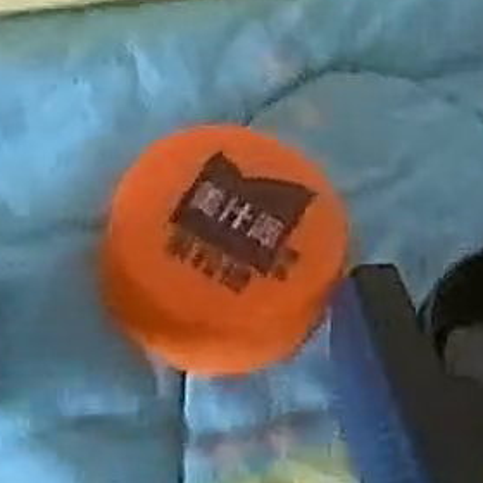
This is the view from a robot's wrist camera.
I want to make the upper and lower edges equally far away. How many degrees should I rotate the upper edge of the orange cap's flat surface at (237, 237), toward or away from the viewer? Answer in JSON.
{"turn": "toward", "degrees": 25}

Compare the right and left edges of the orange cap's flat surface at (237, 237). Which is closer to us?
Left.

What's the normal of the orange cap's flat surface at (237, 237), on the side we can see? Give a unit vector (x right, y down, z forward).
[0.15, -0.42, -0.89]

